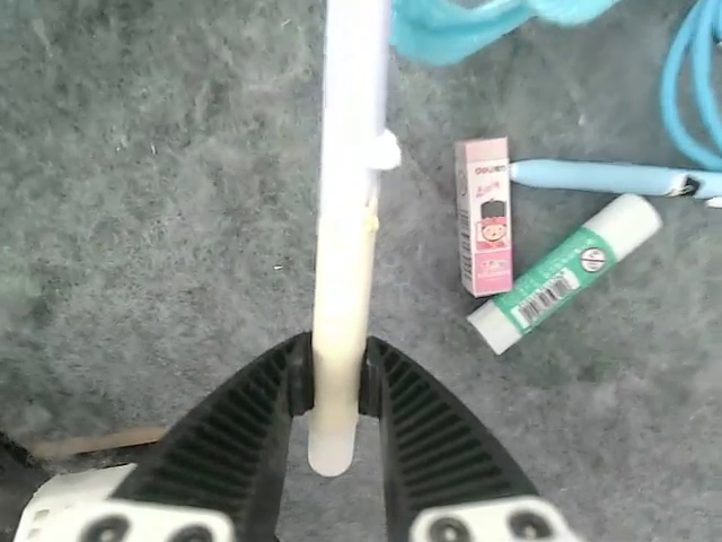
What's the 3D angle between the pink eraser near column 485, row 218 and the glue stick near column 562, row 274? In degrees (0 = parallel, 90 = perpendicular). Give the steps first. Ends: upper column 483, row 139; lower column 487, row 296
Axis, lower to upper (right, down, forward): (-0.08, -0.98, -0.20)
Other ends: right column 648, row 203; left column 484, row 339
Other axis, left to right: (0.78, -0.63, 0.01)
Result: 57°
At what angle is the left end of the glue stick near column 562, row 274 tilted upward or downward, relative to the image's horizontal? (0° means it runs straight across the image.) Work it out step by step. Ends: left column 484, row 339; right column 648, row 203
Result: 39° down
